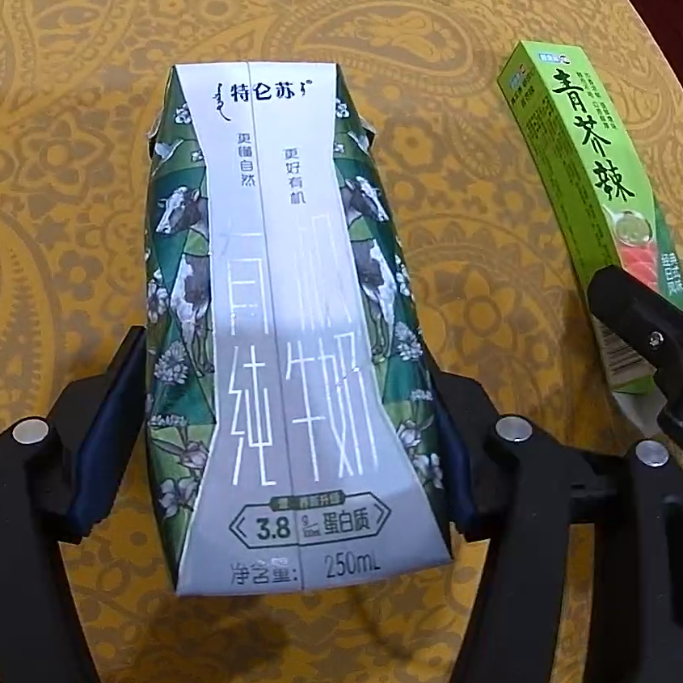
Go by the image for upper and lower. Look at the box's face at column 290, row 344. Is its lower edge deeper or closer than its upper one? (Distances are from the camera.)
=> closer
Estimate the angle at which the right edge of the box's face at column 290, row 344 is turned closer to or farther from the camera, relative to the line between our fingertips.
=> farther by 1 degree
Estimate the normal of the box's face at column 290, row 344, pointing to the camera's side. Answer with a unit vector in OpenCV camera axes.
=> [0.17, -0.29, -0.94]
